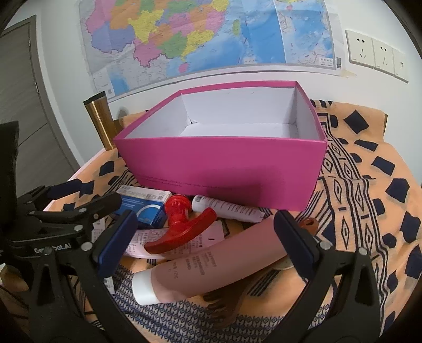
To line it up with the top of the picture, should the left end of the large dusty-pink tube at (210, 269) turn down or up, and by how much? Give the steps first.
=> Ends: left (132, 291); right (282, 231)
Result: Turn it 22° up.
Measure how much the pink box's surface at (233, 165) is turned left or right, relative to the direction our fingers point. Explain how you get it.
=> Normal (right, down, forward): x=-0.34, y=0.67, z=-0.66
Fingers: x=-0.04, y=-0.29, z=0.96
Result: 24° left.
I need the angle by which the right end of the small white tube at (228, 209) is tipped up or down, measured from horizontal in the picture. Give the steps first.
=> Ends: right (263, 218); left (193, 199)
Result: 15° down.
